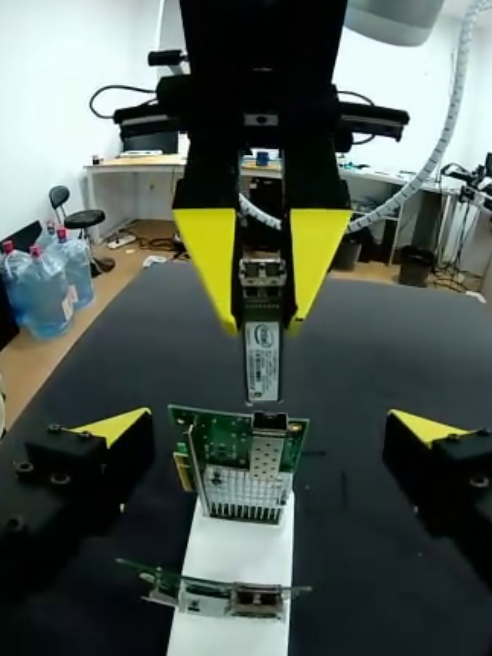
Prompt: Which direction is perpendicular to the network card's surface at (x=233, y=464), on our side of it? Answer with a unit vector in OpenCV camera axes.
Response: (-0.13, 0.53, -0.84)

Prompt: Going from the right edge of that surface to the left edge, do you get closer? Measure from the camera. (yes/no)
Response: No

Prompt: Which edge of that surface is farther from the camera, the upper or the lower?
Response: The lower edge

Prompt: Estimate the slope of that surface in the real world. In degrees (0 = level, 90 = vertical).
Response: 86°

